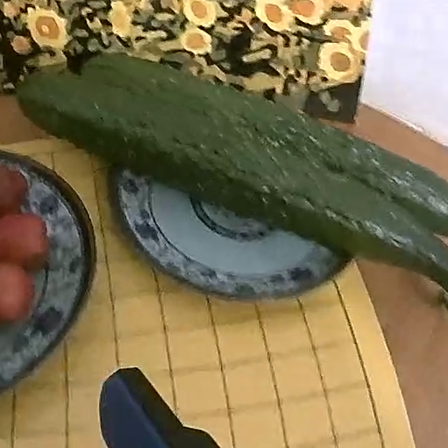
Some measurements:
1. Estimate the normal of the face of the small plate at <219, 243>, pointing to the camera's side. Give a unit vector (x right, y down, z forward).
(0.11, -0.68, -0.73)
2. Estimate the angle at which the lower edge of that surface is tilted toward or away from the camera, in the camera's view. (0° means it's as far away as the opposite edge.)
Toward the camera by 41°.
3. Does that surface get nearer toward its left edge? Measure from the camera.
Yes.
